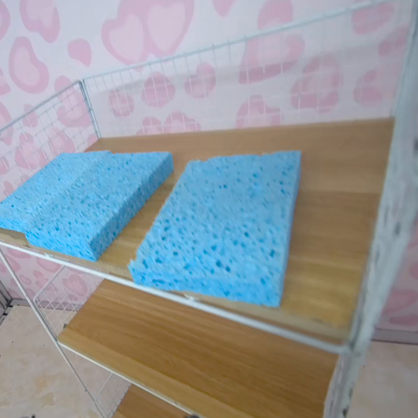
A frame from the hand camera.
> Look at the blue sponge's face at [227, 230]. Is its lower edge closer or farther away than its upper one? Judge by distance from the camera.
closer
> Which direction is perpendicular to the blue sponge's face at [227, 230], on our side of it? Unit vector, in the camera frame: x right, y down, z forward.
[-0.13, -0.83, -0.55]
